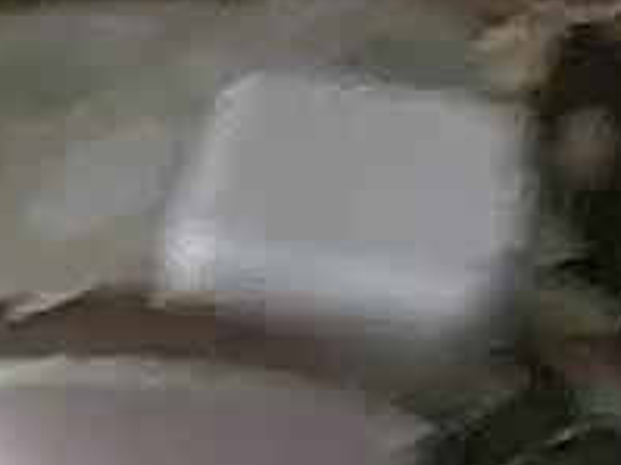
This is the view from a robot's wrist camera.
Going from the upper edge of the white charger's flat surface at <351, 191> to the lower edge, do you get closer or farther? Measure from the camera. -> Closer.
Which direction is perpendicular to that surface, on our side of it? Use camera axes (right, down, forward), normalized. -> (0.06, -0.75, -0.66)
